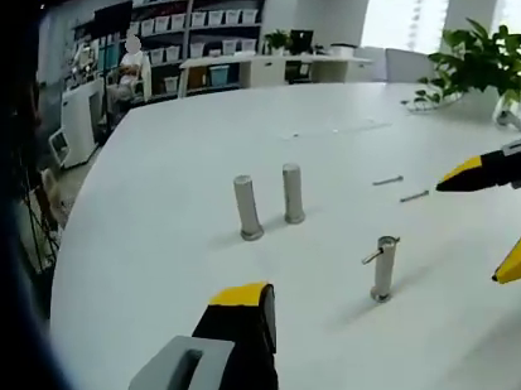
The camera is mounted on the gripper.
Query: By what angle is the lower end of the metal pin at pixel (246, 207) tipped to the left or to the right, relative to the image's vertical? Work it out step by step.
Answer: Ends: lower (254, 239); upper (241, 175)
Result: To the right by 11°.
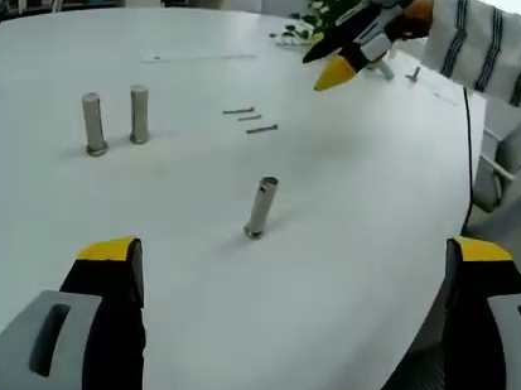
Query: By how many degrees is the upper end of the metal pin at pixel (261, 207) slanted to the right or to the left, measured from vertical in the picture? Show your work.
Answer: Ends: upper (270, 176); lower (252, 238)
Result: To the right by 17°.
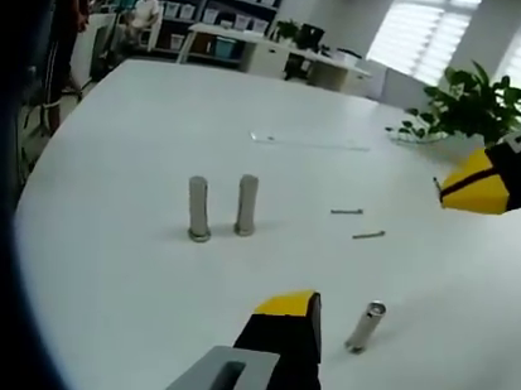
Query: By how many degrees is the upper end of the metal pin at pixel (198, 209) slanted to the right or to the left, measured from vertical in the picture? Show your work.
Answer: Ends: upper (198, 176); lower (200, 241)
Result: To the left by 2°.
